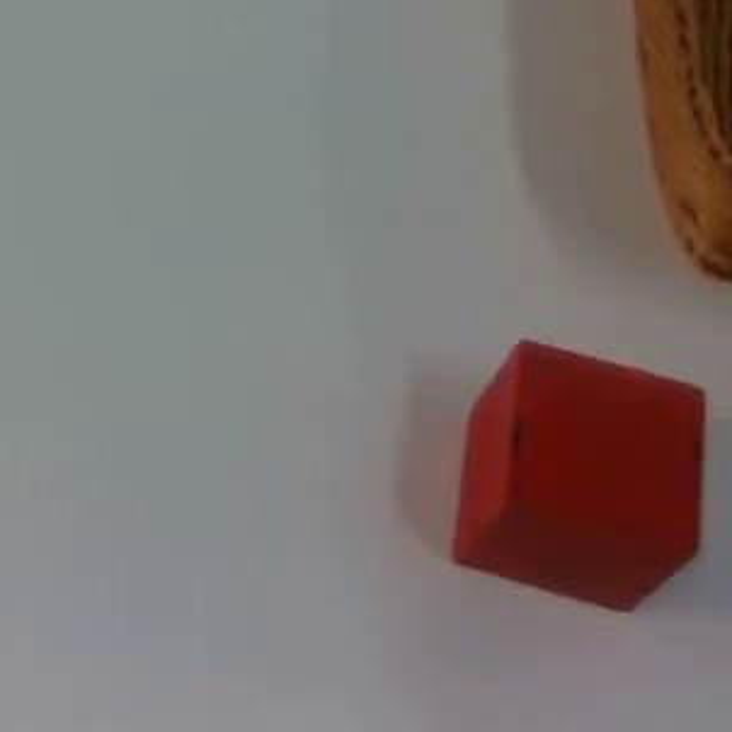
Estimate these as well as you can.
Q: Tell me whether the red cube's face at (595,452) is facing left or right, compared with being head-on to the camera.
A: Right
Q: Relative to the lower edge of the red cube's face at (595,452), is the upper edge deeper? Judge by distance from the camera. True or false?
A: True
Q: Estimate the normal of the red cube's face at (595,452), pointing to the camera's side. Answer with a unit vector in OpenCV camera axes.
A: [0.22, -0.44, -0.87]
